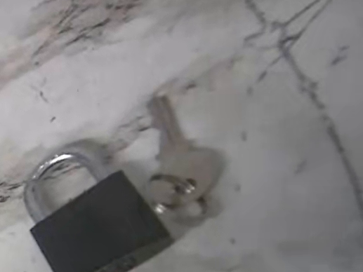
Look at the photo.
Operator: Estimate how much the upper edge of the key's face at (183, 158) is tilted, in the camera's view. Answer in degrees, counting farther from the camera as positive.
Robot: 26
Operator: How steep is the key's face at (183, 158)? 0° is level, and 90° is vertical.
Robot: 2°
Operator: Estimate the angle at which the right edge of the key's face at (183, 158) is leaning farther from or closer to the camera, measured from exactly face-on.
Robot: 13° closer to the camera
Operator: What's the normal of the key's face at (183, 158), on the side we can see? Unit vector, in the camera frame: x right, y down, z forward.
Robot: [-0.21, -0.45, -0.87]
